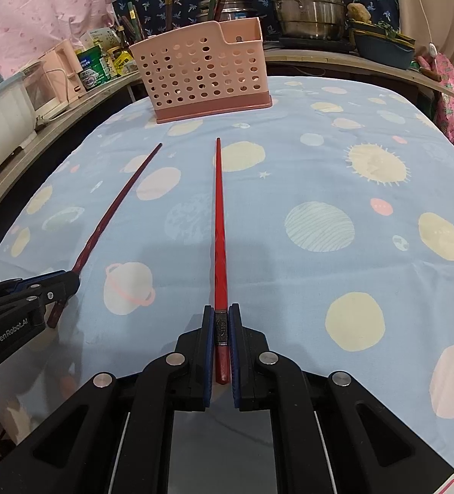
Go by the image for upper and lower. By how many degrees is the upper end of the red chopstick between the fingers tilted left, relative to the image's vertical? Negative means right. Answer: 1
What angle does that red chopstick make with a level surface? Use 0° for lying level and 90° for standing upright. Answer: 2°
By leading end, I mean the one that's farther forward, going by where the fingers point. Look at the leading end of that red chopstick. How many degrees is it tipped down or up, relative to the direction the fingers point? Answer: up by 38°
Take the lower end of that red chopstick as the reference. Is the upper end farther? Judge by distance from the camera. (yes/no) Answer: yes
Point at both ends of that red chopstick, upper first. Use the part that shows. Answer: [218, 138] and [222, 384]
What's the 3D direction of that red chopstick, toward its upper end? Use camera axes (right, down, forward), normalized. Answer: x=-0.03, y=-0.78, z=0.63
